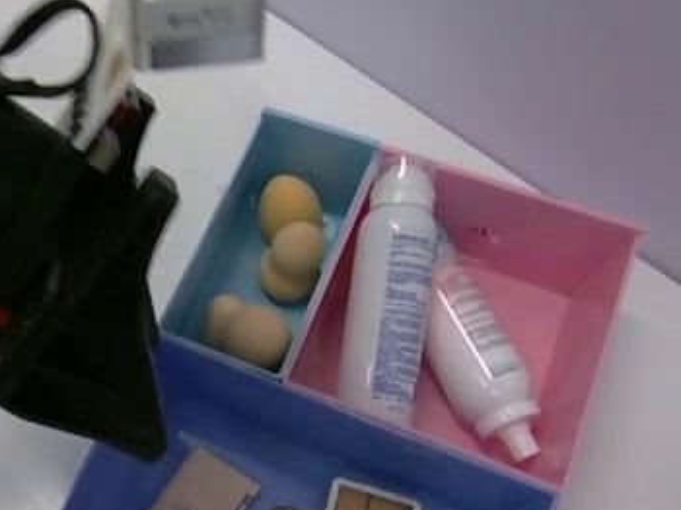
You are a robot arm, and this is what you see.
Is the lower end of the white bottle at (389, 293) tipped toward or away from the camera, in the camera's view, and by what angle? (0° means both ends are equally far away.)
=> 15° toward.
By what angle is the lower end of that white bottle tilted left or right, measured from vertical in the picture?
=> 9° left.
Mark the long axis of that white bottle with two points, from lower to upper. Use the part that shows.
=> (369, 420) and (410, 158)
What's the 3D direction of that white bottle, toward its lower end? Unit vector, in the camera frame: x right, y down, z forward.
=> x=-0.12, y=0.95, z=-0.29
